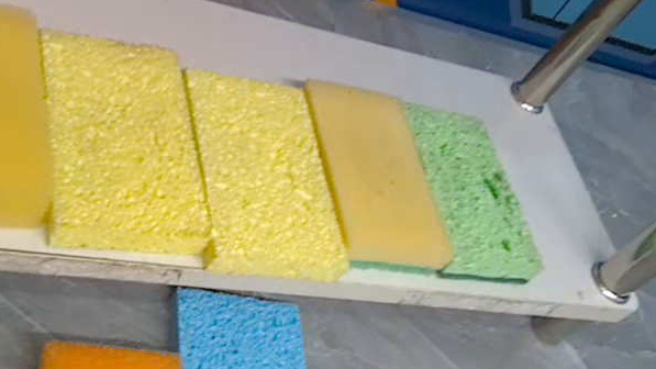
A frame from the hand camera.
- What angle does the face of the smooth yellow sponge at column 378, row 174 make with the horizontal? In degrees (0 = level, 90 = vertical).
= 2 deg
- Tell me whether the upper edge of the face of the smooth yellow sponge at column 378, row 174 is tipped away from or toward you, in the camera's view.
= away
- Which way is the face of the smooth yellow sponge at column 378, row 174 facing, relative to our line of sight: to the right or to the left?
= right
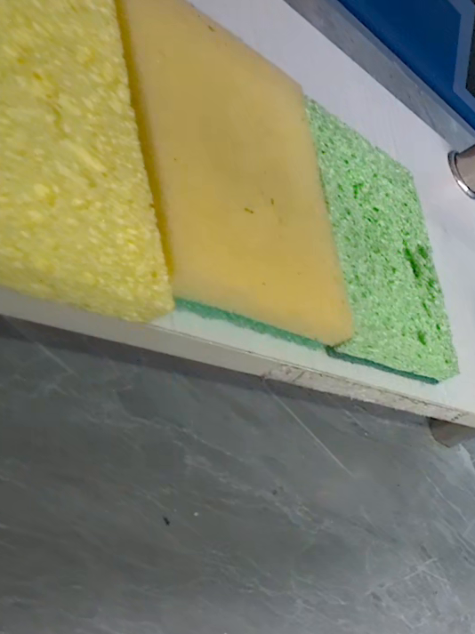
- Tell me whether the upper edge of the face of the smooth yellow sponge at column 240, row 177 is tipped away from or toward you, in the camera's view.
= away
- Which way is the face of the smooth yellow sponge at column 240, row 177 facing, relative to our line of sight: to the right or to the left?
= right
